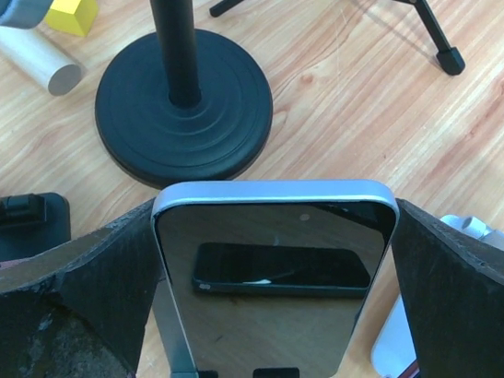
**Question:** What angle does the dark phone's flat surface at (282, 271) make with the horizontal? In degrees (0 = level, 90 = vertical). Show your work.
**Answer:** Normal (right, down, forward): [-0.05, 0.74, -0.67]
Up: [0.07, -0.25, -0.97]
Result: 62 deg

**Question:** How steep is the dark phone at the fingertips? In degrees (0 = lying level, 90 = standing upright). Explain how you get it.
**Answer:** Ends: right (370, 274); left (193, 269)
Axis, left to right (right, down, forward): [1.00, 0.04, -0.02]
Up: [0.07, -0.25, -0.97]
Result: 5 deg

